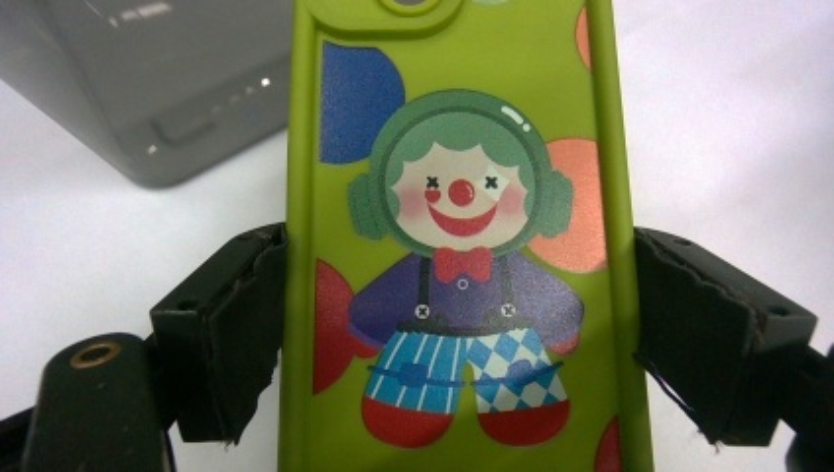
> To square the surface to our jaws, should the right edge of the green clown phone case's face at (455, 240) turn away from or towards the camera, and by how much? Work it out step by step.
Normal (right, down, forward): x=0.00, y=-0.16, z=-0.99
Line between the fingertips: x=1.00, y=0.00, z=0.00
Result: 0°
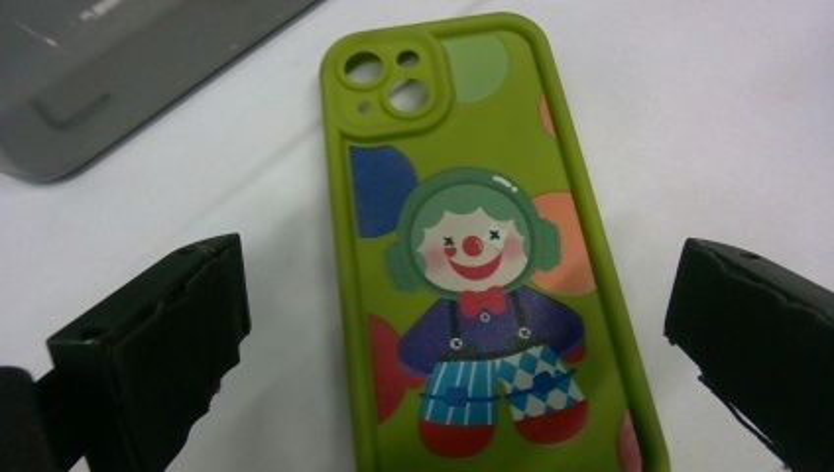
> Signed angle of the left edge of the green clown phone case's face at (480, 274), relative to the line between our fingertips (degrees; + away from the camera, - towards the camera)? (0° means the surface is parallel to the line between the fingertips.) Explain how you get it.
Normal (right, down, forward): x=-0.04, y=-0.29, z=-0.95
Line between the fingertips: x=1.00, y=0.00, z=0.00
Result: 2
